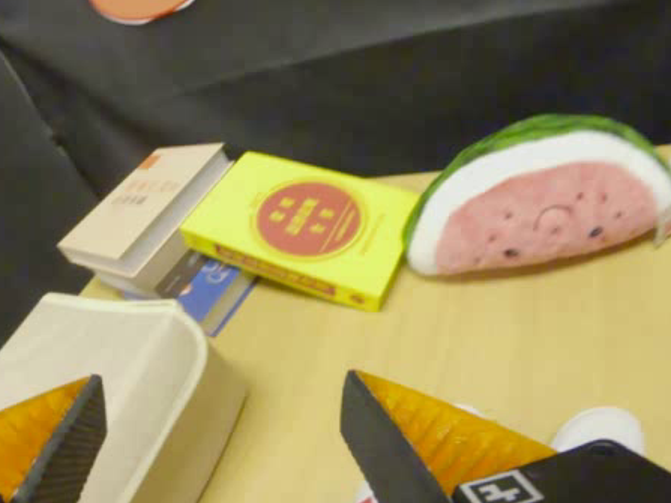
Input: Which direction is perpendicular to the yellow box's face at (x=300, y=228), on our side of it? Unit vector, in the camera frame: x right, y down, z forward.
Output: [-0.05, -0.55, -0.83]
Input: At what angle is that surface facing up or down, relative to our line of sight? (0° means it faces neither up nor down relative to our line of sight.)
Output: Up by 37°
